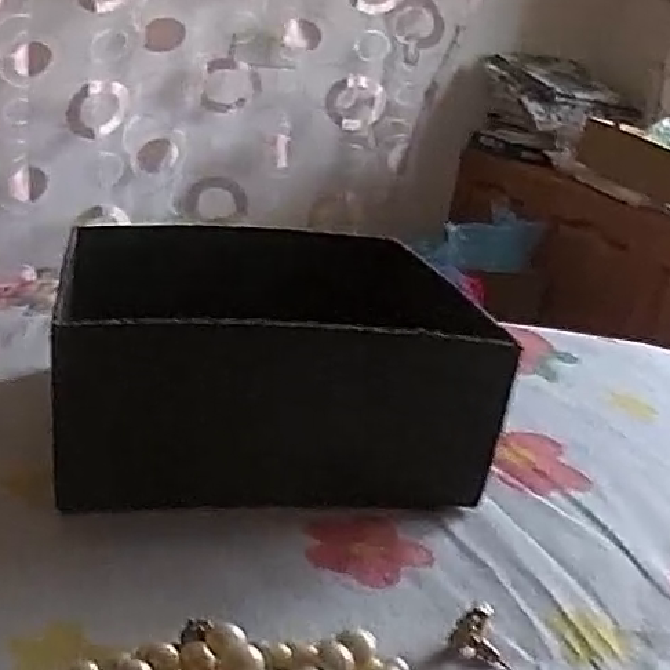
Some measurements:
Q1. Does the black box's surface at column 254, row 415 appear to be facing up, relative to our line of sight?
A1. No

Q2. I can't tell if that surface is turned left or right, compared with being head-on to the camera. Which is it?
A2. Right

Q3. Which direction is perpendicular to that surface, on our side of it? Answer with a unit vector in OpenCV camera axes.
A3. x=0.21, y=0.36, z=-0.91

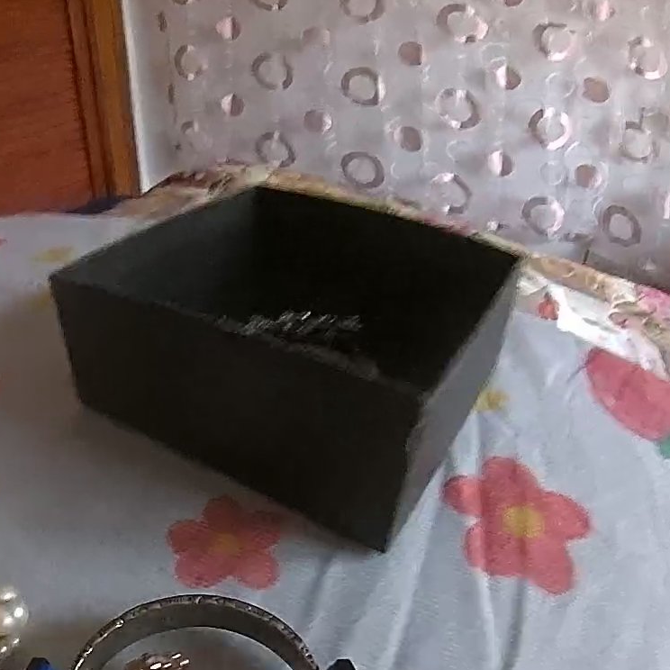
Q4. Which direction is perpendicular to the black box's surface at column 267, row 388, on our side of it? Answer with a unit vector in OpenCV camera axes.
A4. x=-0.46, y=0.42, z=-0.78

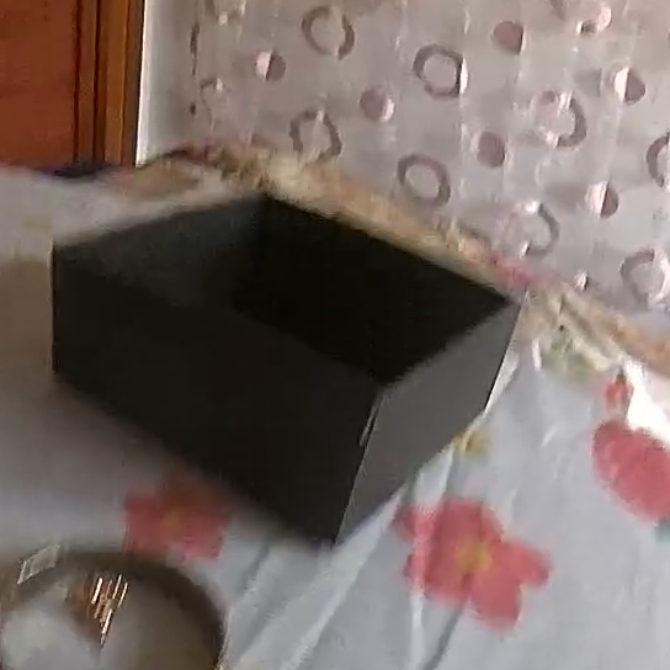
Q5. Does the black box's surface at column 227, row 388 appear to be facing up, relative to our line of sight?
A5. No

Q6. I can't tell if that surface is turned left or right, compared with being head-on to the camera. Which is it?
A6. Left

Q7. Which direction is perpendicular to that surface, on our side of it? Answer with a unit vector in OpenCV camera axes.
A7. x=-0.53, y=0.28, z=-0.80

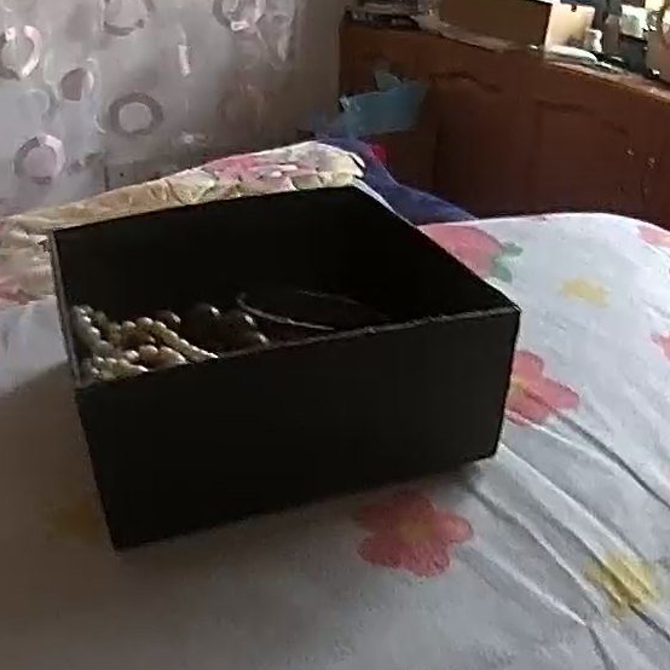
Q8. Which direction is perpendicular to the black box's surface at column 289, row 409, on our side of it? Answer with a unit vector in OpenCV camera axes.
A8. x=0.36, y=0.47, z=-0.80

